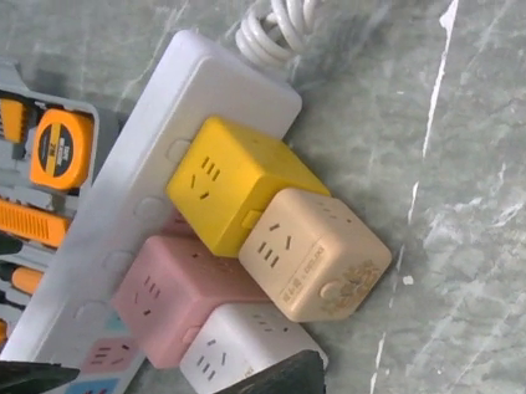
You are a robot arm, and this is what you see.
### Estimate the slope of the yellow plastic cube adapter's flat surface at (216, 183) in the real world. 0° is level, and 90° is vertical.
5°.

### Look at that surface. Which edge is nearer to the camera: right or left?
Right.

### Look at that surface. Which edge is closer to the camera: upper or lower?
Lower.

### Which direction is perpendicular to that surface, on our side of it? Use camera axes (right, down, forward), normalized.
x=-0.71, y=-0.17, z=-0.68

